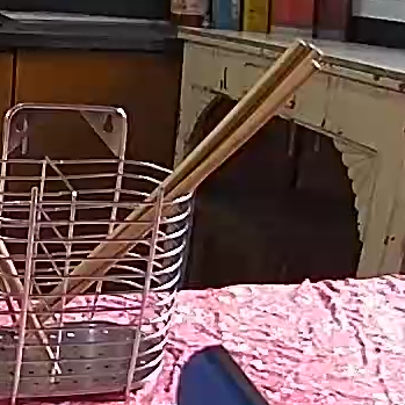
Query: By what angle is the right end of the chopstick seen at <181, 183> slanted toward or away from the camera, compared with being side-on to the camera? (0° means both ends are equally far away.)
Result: 11° toward
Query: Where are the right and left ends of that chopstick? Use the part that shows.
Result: <311, 46> and <41, 314>
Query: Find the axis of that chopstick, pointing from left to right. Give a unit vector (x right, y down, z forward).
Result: [0.72, -0.67, -0.17]
